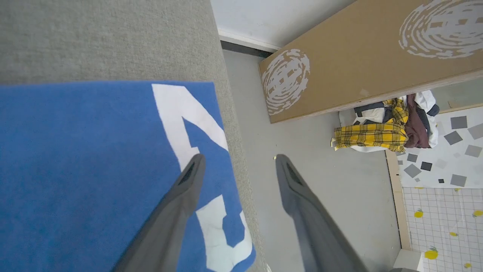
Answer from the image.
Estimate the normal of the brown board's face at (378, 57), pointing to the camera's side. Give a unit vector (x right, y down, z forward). [-0.89, 0.17, -0.42]
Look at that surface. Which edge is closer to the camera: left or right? right
